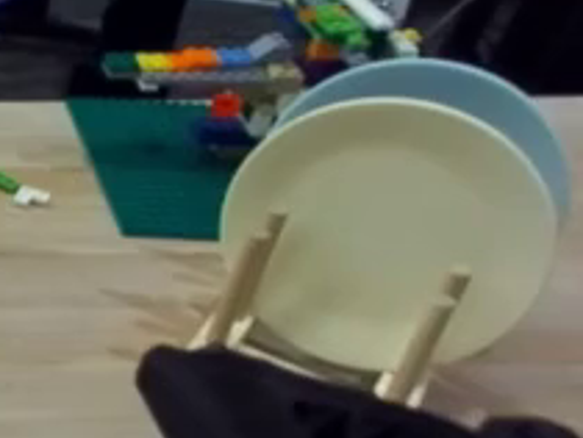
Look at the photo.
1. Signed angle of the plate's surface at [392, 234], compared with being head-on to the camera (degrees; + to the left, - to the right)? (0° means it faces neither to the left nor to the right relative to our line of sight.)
10
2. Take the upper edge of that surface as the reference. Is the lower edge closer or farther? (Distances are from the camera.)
farther
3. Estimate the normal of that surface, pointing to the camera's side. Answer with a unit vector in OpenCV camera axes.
(-0.23, 0.27, -0.94)
